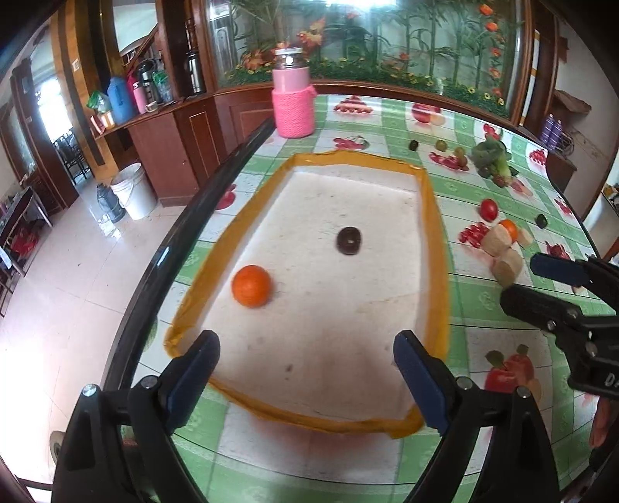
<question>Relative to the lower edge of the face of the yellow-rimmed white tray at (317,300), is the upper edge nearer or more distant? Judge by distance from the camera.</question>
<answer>More distant.</answer>
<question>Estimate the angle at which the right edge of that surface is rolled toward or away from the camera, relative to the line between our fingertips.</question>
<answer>Toward the camera by 3 deg.</answer>
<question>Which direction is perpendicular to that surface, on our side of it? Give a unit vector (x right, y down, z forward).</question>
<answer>x=-0.03, y=-0.65, z=-0.76</answer>
